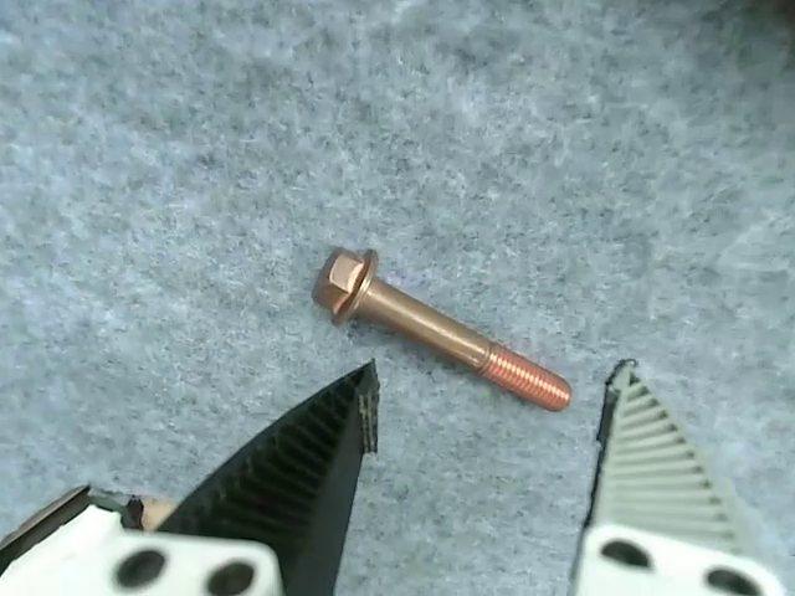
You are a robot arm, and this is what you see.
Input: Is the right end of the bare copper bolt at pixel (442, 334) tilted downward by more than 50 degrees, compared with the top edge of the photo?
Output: No.
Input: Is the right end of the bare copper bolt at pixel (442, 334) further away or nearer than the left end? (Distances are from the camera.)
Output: Further away.
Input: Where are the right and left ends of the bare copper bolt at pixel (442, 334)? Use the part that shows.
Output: (569, 403) and (322, 268)
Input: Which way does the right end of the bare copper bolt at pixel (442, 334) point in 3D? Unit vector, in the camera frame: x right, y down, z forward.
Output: [0.84, 0.46, 0.29]
